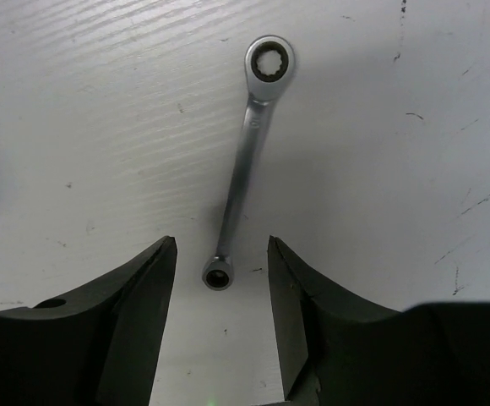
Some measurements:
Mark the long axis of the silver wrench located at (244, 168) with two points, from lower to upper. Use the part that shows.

(212, 289) and (278, 36)

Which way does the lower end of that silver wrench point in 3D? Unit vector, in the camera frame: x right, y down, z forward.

(-0.24, 0.87, 0.43)

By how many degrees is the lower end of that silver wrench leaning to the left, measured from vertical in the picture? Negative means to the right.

15

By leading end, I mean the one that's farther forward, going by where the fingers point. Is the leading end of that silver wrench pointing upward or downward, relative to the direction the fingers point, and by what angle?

Upward by 67 degrees.

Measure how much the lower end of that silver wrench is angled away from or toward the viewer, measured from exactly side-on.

Away from the viewer by 23 degrees.

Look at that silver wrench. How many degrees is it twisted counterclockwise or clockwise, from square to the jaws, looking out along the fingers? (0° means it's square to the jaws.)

Clockwise by 14 degrees.

